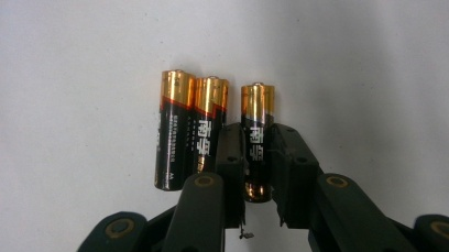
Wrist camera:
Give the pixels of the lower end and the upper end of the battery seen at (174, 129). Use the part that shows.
(170, 190) and (179, 69)
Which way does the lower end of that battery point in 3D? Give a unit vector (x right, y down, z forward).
(-0.08, 0.99, 0.06)
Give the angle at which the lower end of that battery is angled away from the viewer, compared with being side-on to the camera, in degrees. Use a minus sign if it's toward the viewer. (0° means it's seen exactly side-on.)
6
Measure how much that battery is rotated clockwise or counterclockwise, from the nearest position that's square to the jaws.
Clockwise by 5°.
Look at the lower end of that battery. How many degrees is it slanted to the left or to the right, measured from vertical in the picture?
To the left by 4°.
